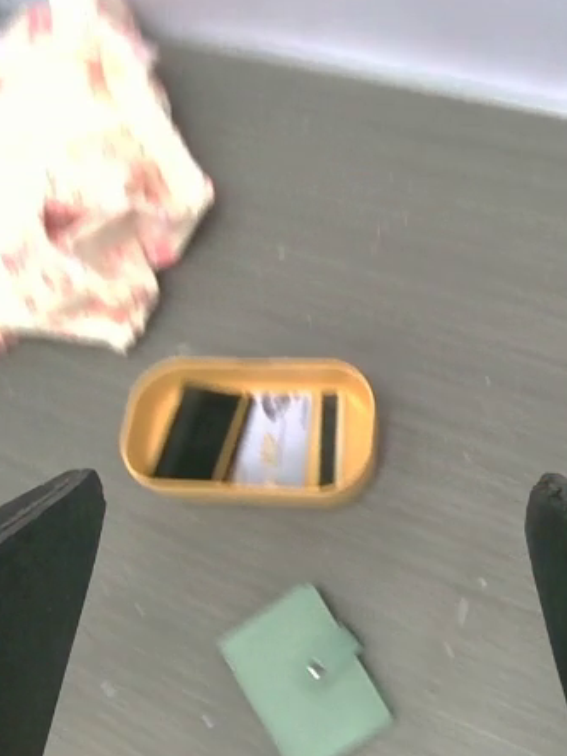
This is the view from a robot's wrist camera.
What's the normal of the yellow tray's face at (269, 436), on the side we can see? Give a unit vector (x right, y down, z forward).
x=-0.16, y=-0.41, z=-0.90

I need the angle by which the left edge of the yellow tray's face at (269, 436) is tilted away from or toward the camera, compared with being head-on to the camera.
Away from the camera by 11 deg.

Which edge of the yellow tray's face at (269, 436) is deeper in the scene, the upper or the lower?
The upper edge.

